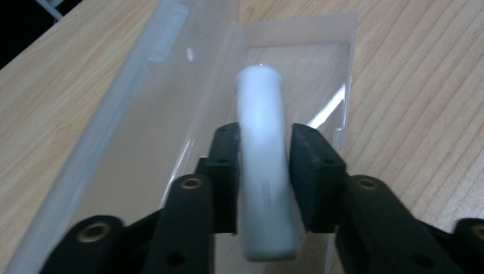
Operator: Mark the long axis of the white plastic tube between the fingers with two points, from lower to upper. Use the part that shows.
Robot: (x=271, y=260) and (x=258, y=65)
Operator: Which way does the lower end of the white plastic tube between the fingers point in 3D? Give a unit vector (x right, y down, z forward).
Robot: x=0.03, y=0.93, z=-0.37
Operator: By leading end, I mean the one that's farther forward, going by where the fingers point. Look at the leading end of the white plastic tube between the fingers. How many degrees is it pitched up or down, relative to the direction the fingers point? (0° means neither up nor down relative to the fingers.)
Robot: Up by 50°.
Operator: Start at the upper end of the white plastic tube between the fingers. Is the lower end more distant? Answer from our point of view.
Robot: Nope.
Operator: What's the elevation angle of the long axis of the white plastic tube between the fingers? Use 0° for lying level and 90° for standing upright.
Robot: 6°.
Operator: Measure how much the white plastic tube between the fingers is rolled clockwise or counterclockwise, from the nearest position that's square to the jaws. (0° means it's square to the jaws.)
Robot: Counterclockwise by 3°.
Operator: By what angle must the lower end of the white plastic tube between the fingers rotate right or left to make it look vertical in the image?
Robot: Turn it left by 4°.
